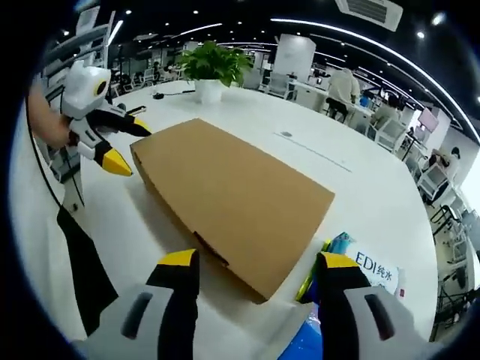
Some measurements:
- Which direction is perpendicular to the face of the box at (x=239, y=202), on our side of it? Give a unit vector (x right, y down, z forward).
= (0.08, -0.74, -0.67)
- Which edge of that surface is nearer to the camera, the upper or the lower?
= lower
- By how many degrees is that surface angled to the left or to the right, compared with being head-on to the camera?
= right by 6°
